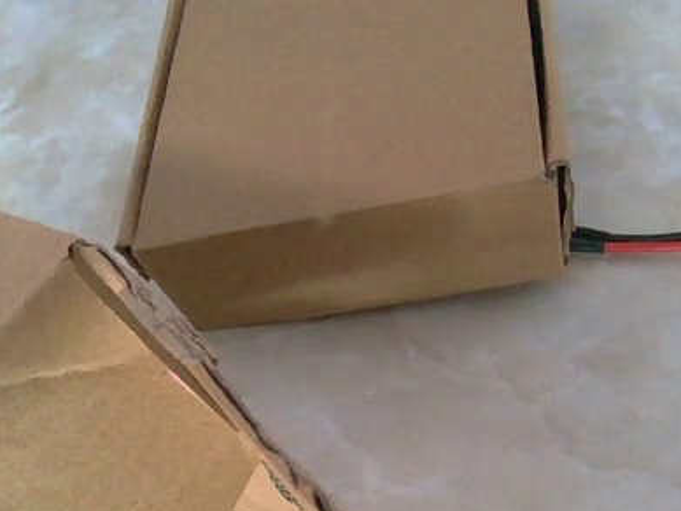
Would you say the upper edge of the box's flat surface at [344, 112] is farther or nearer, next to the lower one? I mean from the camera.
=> Farther
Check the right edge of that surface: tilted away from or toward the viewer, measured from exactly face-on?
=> Toward
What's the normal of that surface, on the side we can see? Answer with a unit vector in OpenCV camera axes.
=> [-0.32, -0.59, -0.74]
